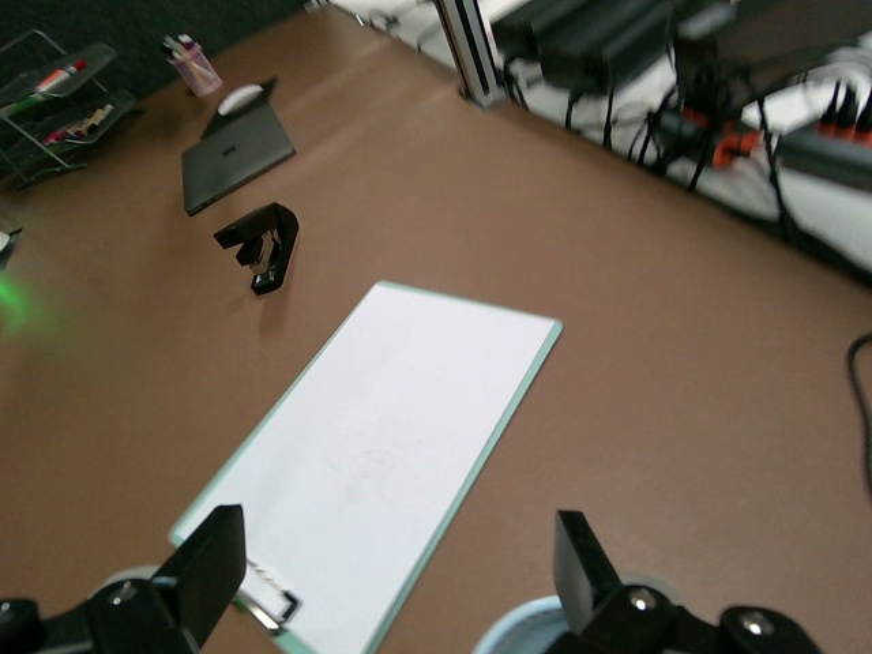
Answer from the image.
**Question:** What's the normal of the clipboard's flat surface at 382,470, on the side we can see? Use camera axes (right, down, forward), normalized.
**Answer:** [-0.35, -0.65, -0.67]

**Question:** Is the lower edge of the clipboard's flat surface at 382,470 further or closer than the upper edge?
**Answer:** Closer

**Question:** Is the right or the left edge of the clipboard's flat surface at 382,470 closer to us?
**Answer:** The right edge

